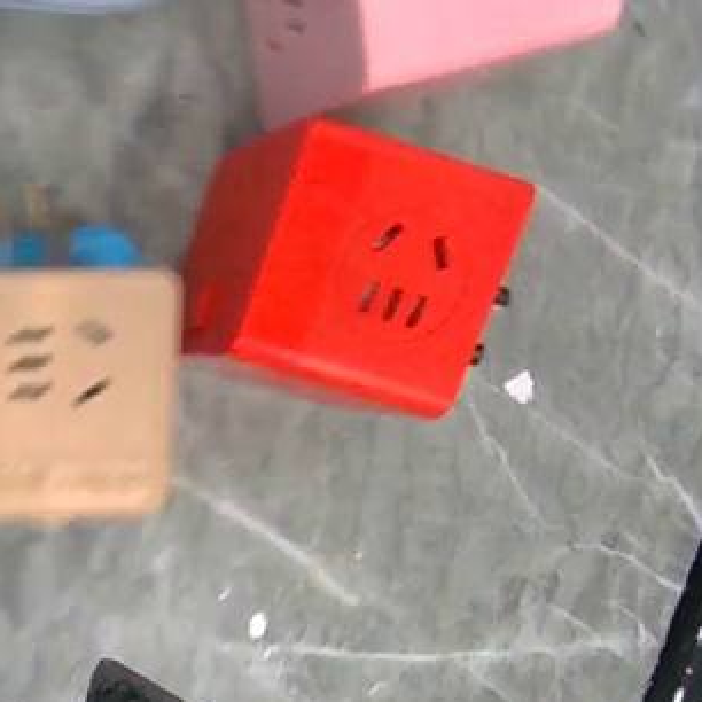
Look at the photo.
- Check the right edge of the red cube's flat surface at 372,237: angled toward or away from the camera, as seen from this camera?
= Away
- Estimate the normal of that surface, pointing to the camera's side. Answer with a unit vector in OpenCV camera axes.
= x=0.45, y=0.00, z=-0.89
